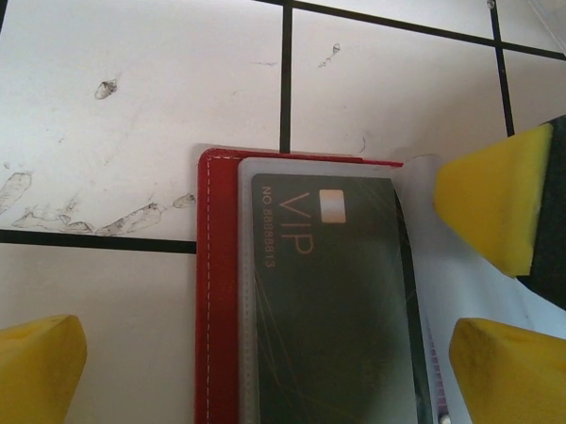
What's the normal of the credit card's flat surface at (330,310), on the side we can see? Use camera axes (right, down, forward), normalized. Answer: (0.25, -0.21, -0.94)
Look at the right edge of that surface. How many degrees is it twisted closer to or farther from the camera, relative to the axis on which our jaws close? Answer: Farther from the camera by 12°
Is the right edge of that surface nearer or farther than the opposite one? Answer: Farther
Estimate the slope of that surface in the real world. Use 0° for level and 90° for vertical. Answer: 1°
